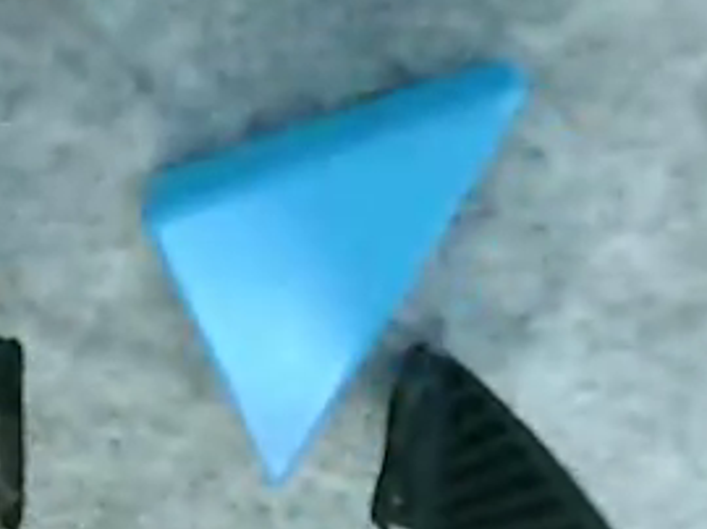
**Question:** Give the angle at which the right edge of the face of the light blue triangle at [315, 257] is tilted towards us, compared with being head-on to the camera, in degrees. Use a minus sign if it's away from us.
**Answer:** -3

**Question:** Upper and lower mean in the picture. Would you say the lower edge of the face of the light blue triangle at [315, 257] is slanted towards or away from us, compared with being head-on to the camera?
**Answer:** away

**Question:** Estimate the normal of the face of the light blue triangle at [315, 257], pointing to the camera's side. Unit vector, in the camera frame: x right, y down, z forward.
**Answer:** x=0.07, y=0.51, z=-0.86

